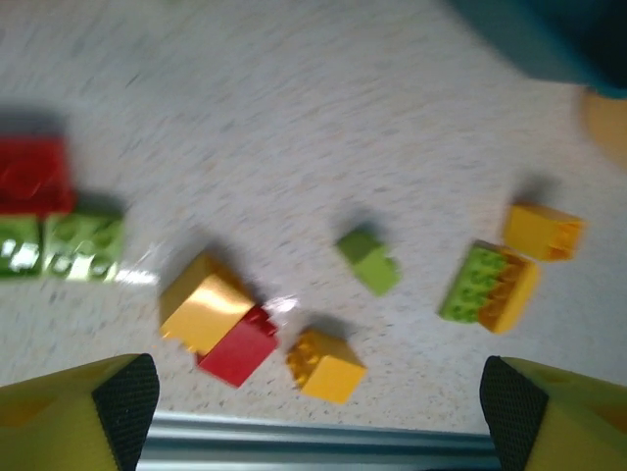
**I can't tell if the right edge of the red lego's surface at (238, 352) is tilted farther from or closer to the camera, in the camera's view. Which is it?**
farther

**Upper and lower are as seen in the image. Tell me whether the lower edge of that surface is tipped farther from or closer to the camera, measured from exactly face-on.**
farther

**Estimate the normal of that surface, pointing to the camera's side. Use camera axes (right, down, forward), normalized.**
[0.34, 0.35, -0.87]

